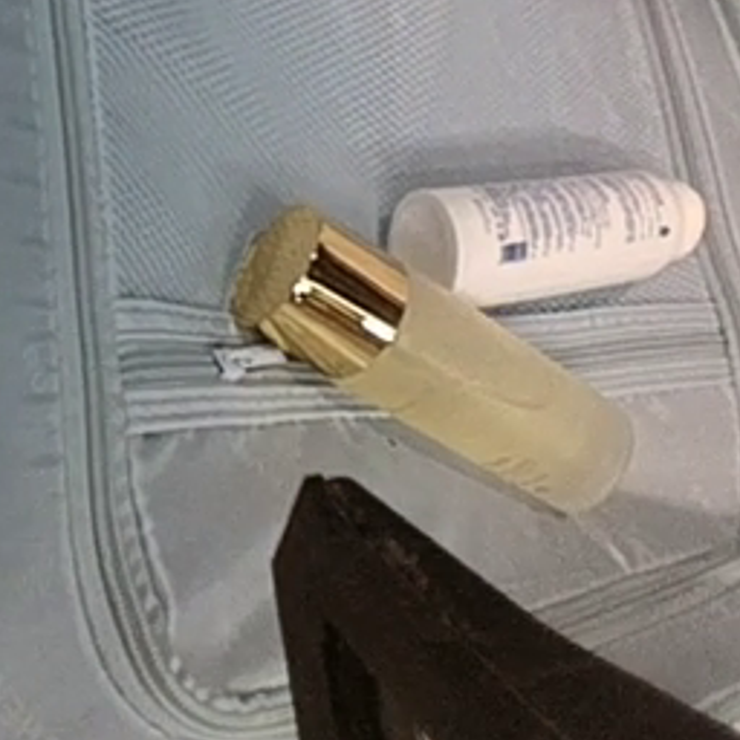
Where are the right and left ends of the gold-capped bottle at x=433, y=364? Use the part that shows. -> x=617, y=483 and x=250, y=246
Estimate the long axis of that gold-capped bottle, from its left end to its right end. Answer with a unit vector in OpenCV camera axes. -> (0.70, 0.43, 0.57)
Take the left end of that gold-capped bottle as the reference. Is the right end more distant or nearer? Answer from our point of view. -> More distant.
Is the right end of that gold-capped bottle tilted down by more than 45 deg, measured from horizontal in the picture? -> No.
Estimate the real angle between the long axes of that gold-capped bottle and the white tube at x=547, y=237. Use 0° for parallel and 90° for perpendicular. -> 30 deg.
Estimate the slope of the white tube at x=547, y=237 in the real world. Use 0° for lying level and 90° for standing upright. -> 9 deg.
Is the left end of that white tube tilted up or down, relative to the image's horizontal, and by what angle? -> Down by 4 deg.
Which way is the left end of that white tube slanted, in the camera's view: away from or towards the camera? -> Towards the camera.
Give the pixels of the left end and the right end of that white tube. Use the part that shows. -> x=388, y=247 and x=707, y=223
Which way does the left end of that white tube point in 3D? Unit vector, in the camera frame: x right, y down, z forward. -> (-0.84, 0.06, -0.53)
